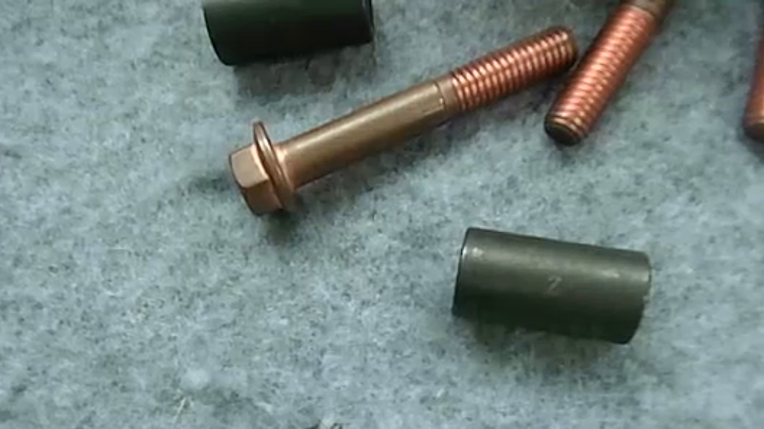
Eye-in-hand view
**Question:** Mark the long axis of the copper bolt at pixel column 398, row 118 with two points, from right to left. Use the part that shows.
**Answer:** column 575, row 43 and column 238, row 186

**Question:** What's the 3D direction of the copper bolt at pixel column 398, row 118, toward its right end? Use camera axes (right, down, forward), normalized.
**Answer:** (0.92, -0.38, 0.13)

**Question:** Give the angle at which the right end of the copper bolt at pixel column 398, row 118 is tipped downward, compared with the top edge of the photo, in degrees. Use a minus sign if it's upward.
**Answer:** -23

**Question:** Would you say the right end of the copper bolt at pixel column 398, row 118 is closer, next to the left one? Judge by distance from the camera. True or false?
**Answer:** False

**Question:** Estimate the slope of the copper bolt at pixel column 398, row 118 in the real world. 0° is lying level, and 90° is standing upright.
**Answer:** 6°

